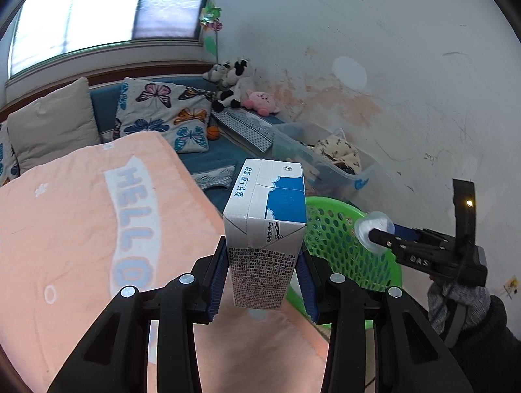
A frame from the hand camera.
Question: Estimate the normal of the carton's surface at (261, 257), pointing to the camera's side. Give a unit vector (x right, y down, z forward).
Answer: (-0.12, 0.55, -0.83)

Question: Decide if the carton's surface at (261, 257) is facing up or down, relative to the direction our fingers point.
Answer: Down.

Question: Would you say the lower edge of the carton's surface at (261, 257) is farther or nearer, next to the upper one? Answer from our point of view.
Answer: Farther.

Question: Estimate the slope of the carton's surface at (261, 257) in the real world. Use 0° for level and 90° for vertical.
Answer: 85 degrees.

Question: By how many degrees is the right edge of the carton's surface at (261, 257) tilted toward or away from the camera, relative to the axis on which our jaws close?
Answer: Toward the camera by 8 degrees.

